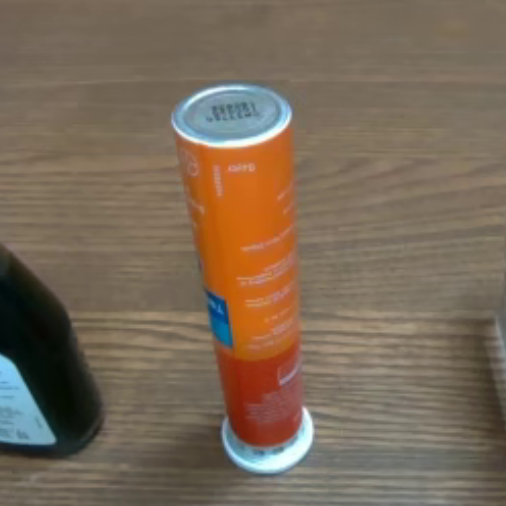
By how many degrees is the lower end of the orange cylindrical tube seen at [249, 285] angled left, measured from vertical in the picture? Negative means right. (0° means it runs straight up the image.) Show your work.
Ends: lower [270, 473]; upper [228, 85]
Result: -6

